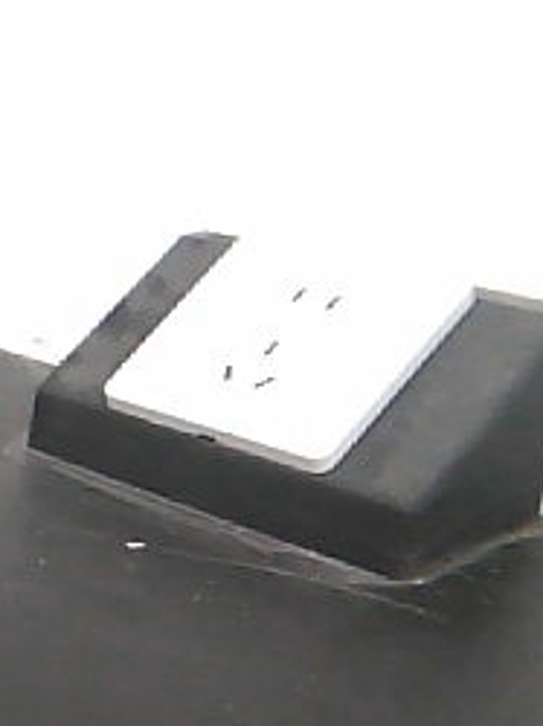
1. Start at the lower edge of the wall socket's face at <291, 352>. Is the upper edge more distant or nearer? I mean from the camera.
more distant
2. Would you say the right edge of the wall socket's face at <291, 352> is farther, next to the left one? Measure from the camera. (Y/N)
N
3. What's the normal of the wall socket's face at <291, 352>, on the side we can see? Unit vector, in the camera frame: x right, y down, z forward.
[-0.13, -0.75, -0.64]
